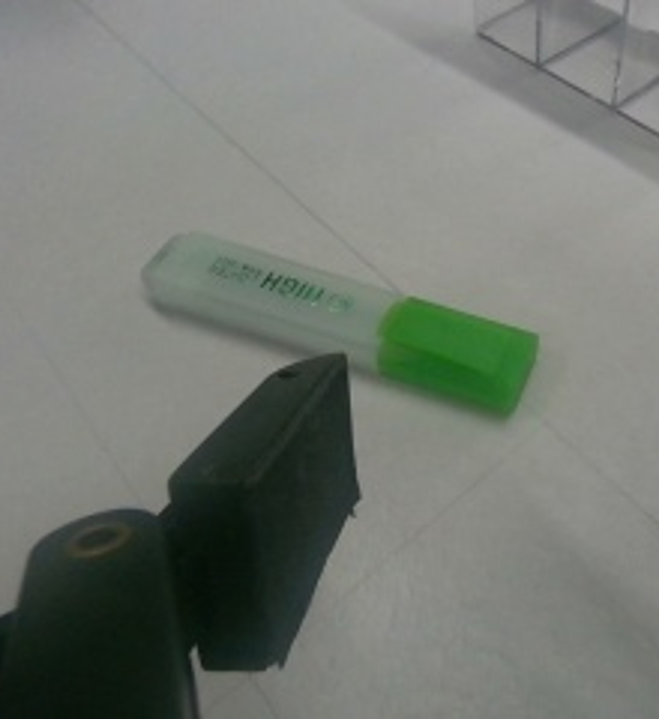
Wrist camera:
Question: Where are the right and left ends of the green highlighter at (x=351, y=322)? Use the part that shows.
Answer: (x=529, y=379) and (x=148, y=258)

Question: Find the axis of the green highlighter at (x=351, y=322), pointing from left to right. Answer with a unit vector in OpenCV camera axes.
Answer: [0.84, 0.29, -0.45]

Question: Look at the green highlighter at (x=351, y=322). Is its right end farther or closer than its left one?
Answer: Closer.

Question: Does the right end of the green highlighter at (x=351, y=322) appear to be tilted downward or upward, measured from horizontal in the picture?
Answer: Downward.

